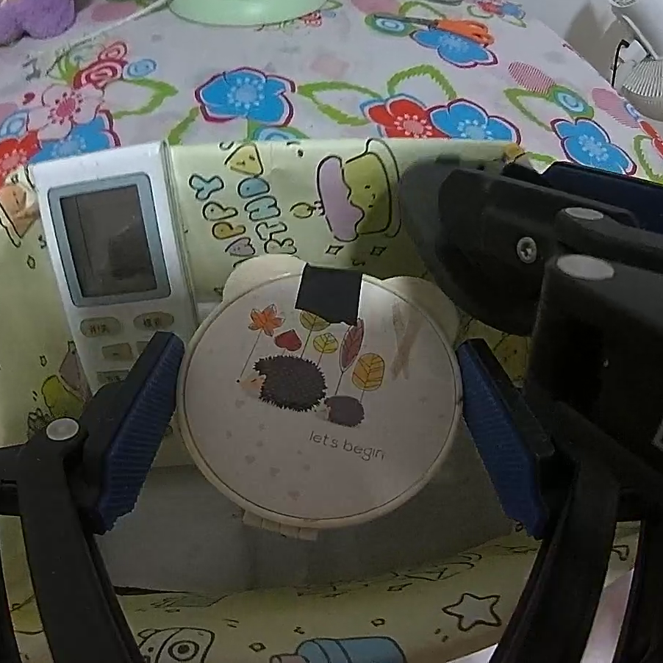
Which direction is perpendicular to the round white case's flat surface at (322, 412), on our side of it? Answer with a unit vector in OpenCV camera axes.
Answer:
(0.02, -0.42, -0.91)
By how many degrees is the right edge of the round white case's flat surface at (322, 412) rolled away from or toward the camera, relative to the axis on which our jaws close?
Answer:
Toward by 1°.
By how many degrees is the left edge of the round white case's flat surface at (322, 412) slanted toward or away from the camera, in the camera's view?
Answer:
0°.
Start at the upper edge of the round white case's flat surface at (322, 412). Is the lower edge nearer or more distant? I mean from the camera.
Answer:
Nearer.
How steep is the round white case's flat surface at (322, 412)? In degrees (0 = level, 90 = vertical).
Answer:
4°.
